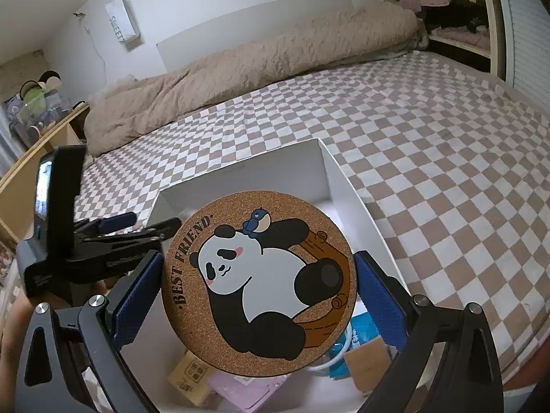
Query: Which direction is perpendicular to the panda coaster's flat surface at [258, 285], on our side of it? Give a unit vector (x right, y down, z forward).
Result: x=0.04, y=-0.45, z=-0.89
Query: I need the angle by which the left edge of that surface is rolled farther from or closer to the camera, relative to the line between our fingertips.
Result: 2° farther.
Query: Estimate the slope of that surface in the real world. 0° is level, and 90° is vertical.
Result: 24°.
